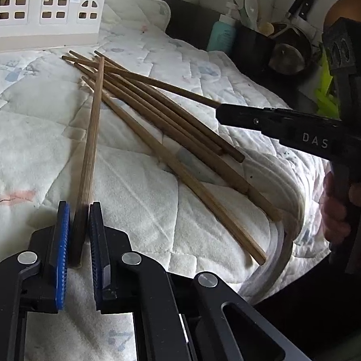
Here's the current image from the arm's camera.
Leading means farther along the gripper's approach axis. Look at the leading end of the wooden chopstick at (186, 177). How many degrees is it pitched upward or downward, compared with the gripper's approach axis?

26° up.

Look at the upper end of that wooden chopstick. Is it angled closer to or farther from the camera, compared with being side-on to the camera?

Farther.

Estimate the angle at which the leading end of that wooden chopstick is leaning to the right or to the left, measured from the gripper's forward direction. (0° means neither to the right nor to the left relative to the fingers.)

28° left.

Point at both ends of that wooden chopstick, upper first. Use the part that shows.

(101, 95) and (264, 263)

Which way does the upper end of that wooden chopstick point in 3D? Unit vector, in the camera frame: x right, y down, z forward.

[-0.65, -0.67, 0.36]

